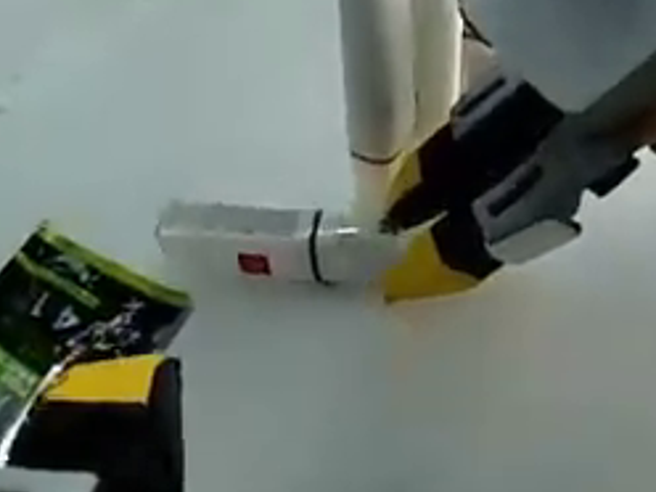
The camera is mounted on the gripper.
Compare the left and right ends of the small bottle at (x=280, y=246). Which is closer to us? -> right
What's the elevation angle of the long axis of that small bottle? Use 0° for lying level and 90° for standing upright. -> 1°
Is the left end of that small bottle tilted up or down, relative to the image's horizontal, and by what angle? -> up by 8°
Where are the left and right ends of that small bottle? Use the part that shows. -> (x=157, y=227) and (x=404, y=259)
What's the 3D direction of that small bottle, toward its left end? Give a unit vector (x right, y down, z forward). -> (-0.97, -0.10, 0.21)
